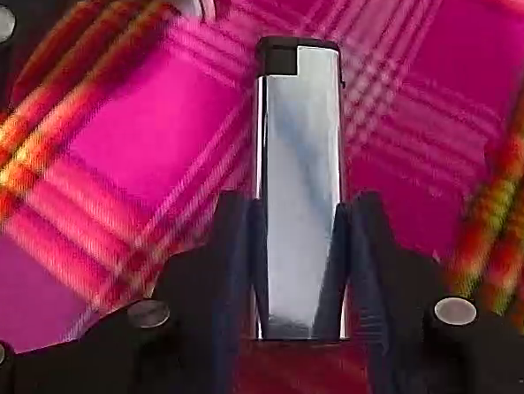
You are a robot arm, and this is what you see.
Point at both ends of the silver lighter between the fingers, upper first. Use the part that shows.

<296, 36> and <302, 342>

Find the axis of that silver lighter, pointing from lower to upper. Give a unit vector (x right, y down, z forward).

[0.01, -0.95, 0.30]

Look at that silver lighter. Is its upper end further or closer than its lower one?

further

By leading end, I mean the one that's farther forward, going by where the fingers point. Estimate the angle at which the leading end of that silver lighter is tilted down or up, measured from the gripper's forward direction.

up by 45°

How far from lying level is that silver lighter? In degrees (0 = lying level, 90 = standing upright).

1°

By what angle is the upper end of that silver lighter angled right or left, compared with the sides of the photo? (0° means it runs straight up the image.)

left by 1°

